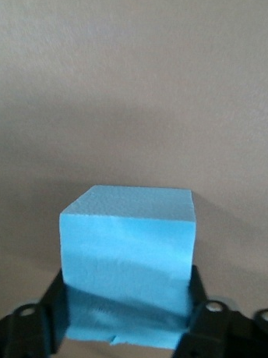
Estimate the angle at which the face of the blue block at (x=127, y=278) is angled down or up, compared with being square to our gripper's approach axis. 4° down
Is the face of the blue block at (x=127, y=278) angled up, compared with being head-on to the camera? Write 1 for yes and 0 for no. 0
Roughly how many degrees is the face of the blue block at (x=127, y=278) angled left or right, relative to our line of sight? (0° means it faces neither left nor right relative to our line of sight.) 9° left
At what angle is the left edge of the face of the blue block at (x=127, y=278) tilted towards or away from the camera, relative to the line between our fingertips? 4° away
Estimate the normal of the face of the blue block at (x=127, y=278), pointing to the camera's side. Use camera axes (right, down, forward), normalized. [-0.12, 0.21, -0.97]
